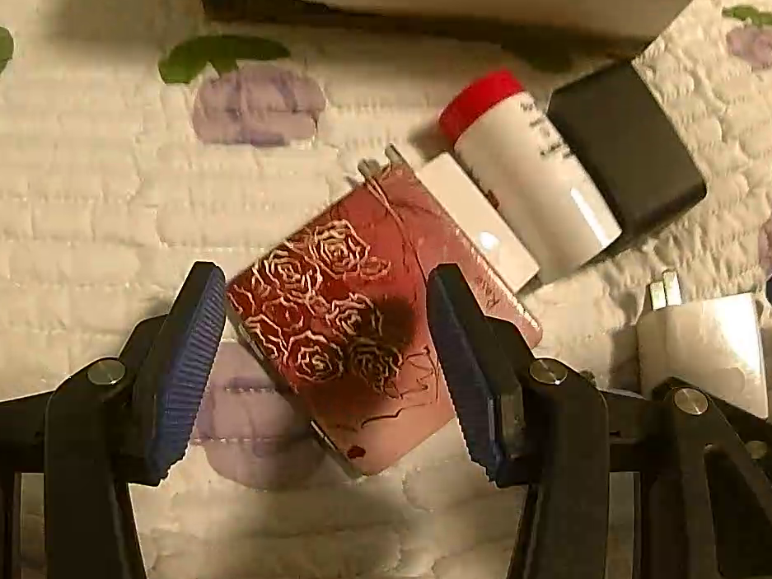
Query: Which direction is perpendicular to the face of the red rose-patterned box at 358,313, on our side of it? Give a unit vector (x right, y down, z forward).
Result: [0.07, -0.10, -0.99]
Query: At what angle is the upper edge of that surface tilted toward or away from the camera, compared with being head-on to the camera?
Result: 3° away.
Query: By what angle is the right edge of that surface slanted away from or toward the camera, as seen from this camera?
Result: 1° away.
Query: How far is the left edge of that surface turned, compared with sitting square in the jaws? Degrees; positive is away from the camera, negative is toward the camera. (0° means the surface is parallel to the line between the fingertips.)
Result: 4
